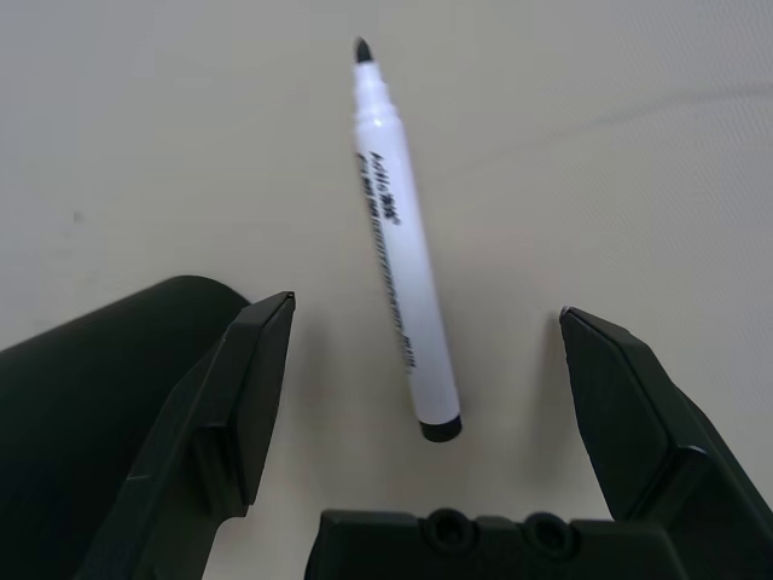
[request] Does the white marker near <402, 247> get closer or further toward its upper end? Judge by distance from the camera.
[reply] closer
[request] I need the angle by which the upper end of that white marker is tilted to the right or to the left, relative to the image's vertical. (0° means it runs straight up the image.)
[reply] left by 12 degrees
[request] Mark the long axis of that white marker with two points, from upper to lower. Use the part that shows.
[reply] <358, 39> and <444, 441>
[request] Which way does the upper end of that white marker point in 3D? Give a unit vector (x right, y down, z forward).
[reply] x=-0.21, y=-0.93, z=-0.31
